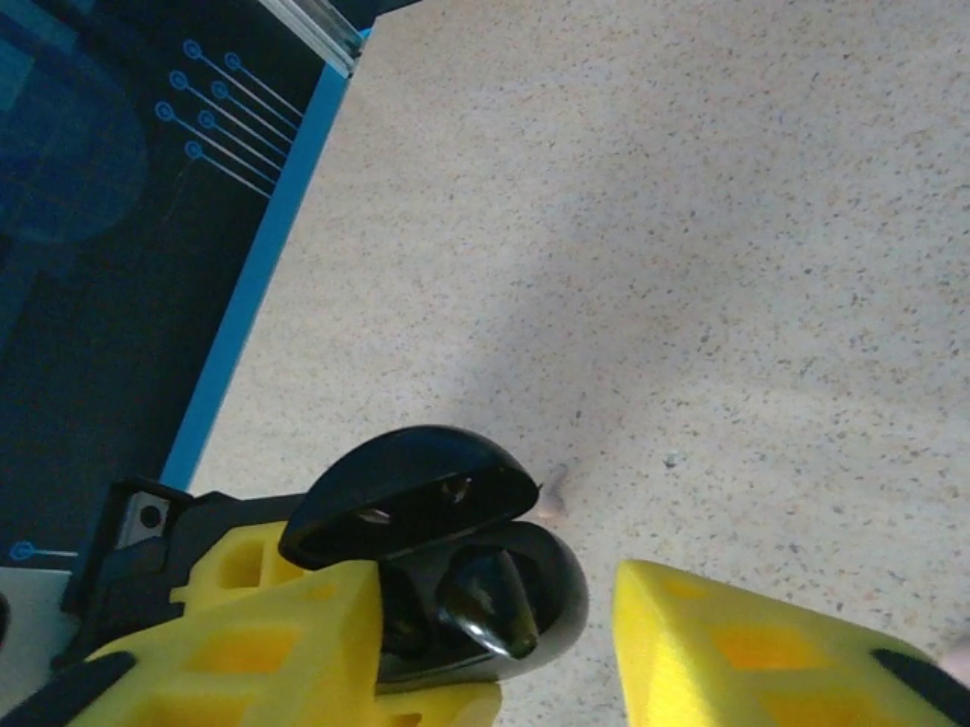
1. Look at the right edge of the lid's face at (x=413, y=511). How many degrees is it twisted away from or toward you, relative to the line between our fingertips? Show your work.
Normal (right, down, forward): x=0.09, y=0.66, z=-0.74
Line between the fingertips: x=1.00, y=-0.01, z=-0.01
Result: Away by 6 degrees.
